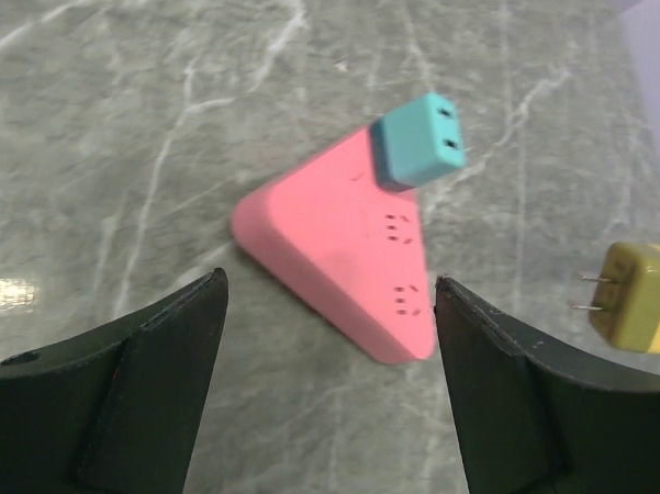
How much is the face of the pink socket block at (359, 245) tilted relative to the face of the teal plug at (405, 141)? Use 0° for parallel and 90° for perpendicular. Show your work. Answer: Normal (right, down, forward): x=0.69, y=-0.19, z=-0.70
Other normal: x=-0.73, y=-0.03, z=-0.69
Result: 89 deg.
